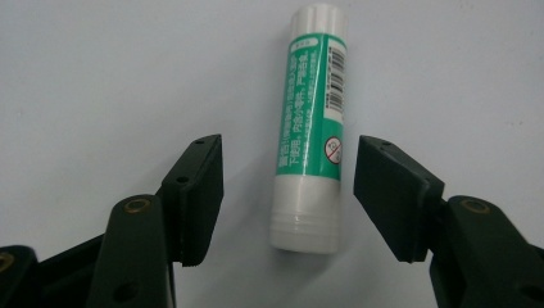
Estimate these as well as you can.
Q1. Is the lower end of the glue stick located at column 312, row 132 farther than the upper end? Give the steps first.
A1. Ends: lower column 303, row 252; upper column 320, row 4
Axis, upper to lower (right, down, forward): (-0.10, 0.98, -0.19)
Result: No

